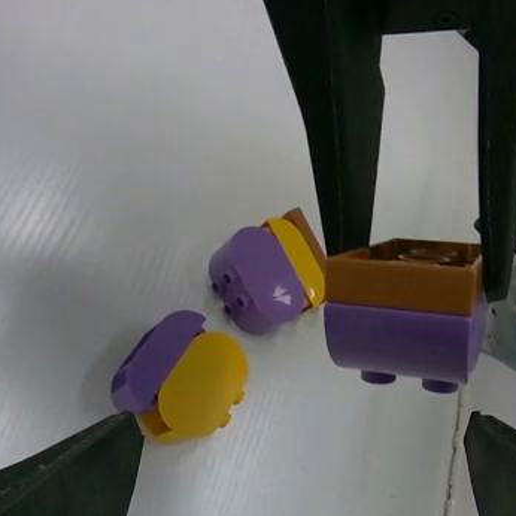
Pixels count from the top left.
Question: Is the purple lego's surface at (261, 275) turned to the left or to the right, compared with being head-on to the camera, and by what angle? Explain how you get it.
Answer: Normal (right, down, forward): x=0.45, y=-0.35, z=-0.82
Result: 29 degrees right.

